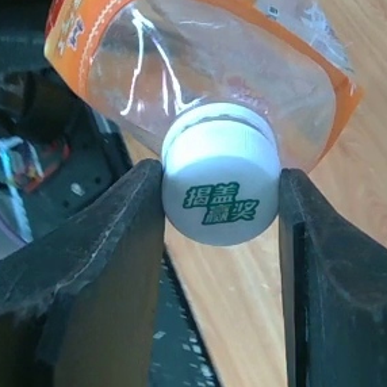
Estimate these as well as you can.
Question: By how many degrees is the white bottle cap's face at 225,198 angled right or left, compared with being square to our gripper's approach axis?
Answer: Right by 3°

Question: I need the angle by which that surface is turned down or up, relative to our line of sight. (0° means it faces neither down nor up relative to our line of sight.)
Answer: Down by 42°

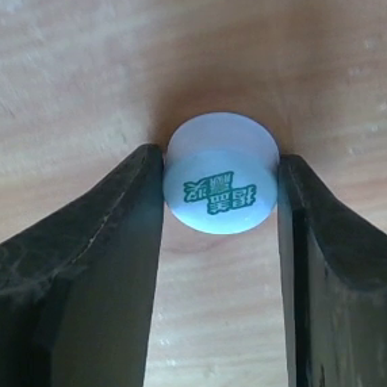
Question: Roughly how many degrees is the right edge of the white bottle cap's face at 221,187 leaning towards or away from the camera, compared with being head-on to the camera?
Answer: 0°

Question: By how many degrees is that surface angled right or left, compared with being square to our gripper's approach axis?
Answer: Right by 3°

